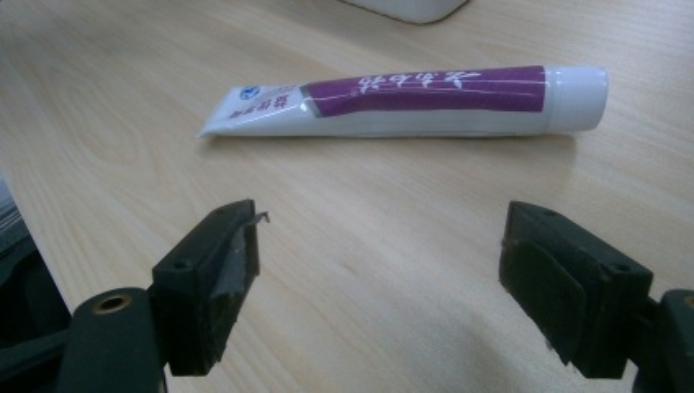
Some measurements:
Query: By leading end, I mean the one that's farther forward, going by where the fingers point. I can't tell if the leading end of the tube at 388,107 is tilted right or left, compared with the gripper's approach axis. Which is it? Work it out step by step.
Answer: Ends: left 195,115; right 606,100
Axis, right to left (right, down, forward): [-0.95, -0.04, 0.31]
Fingers: [-0.01, -0.31, 0.95]
Result: left
